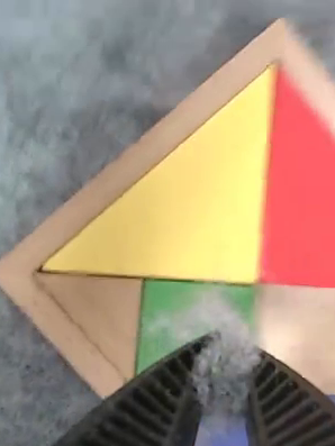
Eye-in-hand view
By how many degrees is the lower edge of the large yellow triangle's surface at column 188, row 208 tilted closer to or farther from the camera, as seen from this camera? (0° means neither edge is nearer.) closer to the camera by 8 deg
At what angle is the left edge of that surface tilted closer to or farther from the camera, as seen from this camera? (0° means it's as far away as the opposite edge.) farther from the camera by 5 deg
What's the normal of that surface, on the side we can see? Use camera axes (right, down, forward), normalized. (-0.13, -0.11, -0.99)
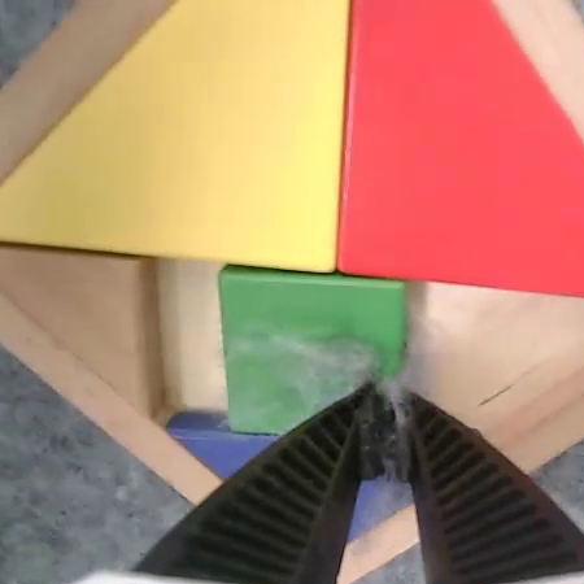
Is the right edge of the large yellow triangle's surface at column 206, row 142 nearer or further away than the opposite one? nearer
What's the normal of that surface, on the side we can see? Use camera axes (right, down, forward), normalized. (-0.21, 0.29, -0.93)
